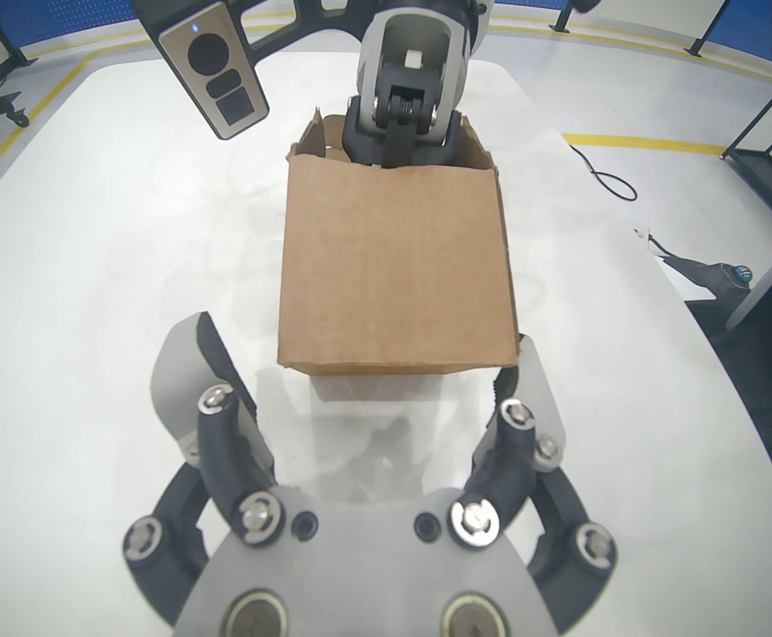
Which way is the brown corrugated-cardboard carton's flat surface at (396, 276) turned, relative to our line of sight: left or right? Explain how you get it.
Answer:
Normal (right, down, forward): x=0.10, y=-0.25, z=-0.96
Result: right
